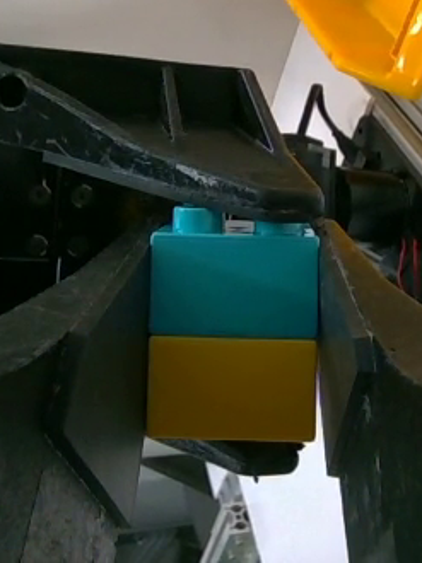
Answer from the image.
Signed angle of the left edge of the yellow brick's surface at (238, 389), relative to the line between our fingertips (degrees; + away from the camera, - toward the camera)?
1

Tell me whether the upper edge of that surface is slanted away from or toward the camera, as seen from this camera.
toward the camera

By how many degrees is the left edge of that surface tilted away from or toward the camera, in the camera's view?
away from the camera by 4°

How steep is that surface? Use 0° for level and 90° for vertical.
66°

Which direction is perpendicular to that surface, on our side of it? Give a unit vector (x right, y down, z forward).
x=-0.11, y=0.22, z=-0.97

